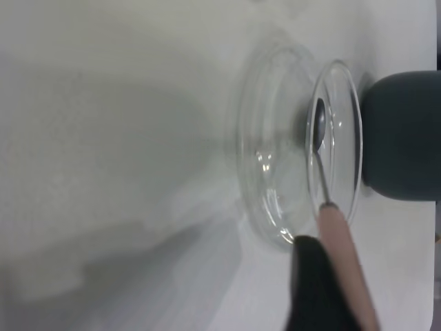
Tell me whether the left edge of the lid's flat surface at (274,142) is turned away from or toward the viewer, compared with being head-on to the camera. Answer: toward the viewer
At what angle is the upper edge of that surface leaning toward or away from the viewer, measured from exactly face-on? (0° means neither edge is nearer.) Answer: away from the viewer by 3 degrees
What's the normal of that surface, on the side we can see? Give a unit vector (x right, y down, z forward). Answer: (0.84, 0.00, -0.54)
